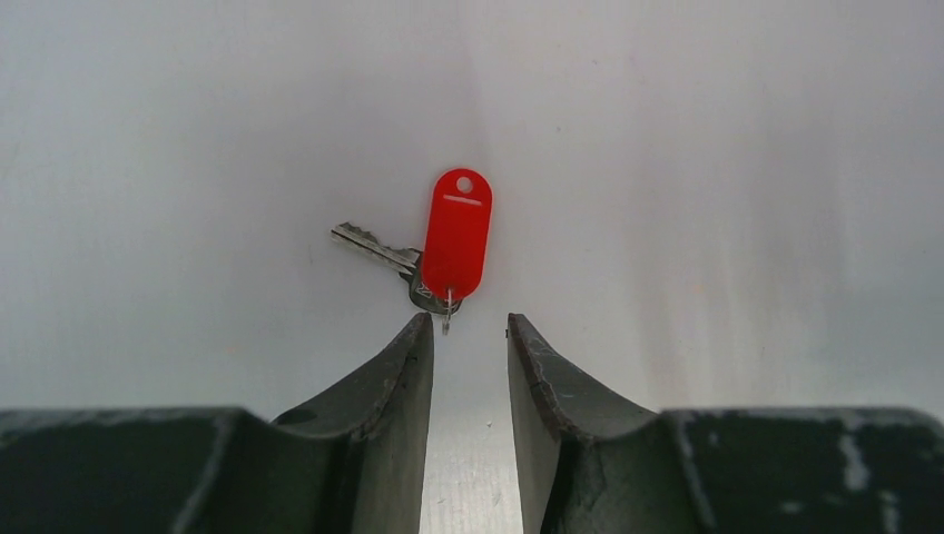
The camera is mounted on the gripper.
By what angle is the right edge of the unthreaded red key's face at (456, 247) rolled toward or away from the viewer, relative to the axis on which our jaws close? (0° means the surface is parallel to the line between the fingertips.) away by 10°
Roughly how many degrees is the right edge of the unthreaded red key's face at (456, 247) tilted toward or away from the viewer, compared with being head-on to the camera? away by 8°
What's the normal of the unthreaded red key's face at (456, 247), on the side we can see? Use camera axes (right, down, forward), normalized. x=0.17, y=-0.07, z=-0.98
